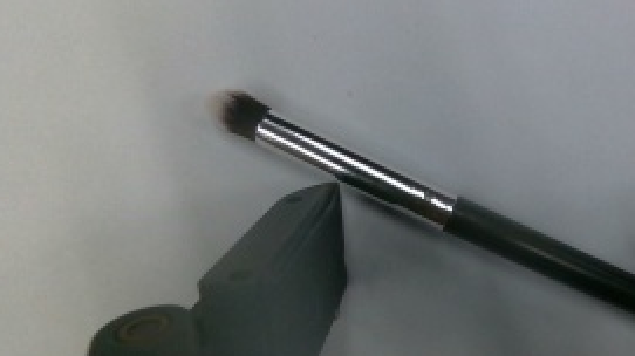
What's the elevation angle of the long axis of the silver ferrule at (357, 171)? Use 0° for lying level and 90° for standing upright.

1°.

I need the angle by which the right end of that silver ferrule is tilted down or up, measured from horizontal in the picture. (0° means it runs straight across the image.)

Down by 26°.

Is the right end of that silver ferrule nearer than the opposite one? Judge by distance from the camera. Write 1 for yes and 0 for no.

1

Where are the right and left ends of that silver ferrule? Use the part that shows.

(449, 215) and (259, 124)

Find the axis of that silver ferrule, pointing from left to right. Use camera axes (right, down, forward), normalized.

x=0.87, y=0.43, z=-0.25

